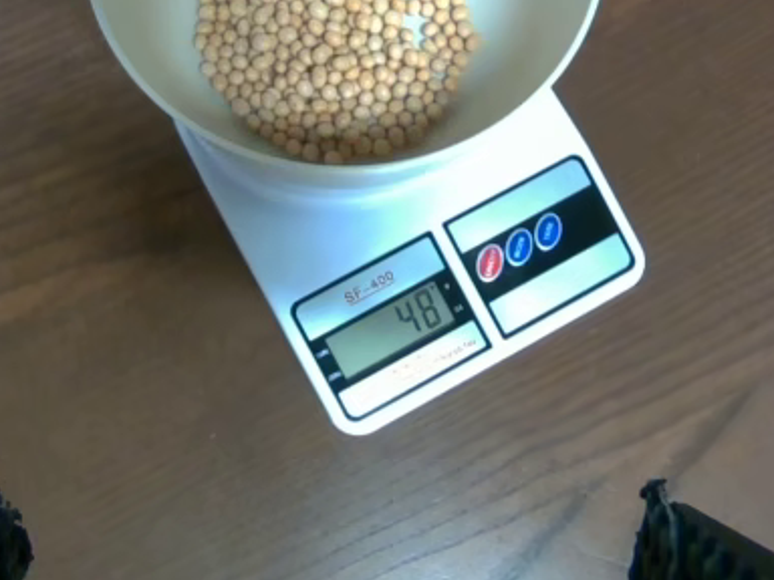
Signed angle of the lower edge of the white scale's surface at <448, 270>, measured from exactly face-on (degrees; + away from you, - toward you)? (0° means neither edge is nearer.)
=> -8
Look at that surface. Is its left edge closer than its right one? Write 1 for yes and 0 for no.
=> 1
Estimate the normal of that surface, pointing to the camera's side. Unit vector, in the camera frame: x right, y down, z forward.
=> [0.13, -0.10, -0.99]
